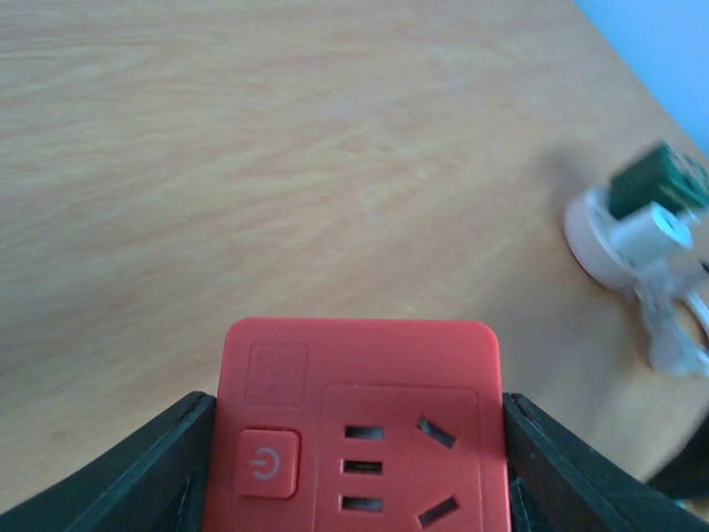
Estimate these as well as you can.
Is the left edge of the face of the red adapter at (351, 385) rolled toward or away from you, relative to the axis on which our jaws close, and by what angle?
6 deg away
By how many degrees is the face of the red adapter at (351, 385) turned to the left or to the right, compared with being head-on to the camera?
6 deg left
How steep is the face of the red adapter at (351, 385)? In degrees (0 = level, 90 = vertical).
30 deg
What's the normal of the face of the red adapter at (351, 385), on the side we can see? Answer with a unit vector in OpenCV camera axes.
[-0.10, -0.36, -0.93]
